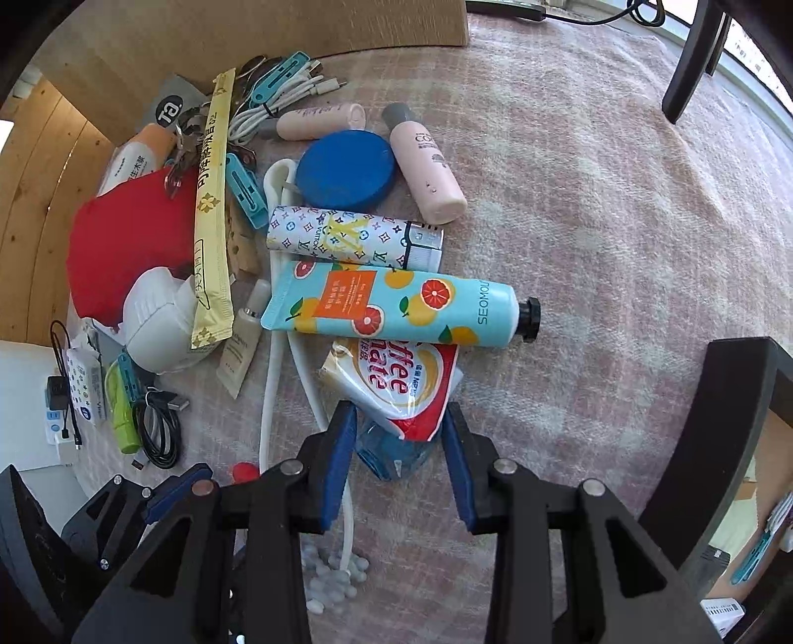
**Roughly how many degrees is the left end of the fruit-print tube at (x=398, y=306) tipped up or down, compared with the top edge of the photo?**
6° up

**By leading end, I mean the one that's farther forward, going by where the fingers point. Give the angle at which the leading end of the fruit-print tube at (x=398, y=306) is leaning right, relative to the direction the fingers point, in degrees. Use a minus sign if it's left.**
-73

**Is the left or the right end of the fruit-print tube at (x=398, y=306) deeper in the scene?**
the left end

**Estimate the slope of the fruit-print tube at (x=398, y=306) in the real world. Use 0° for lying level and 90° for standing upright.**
1°

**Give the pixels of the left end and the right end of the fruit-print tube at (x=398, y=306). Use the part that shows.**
(x=262, y=293) and (x=533, y=323)

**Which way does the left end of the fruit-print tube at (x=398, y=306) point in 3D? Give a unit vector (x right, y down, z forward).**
x=-0.95, y=-0.12, z=0.27

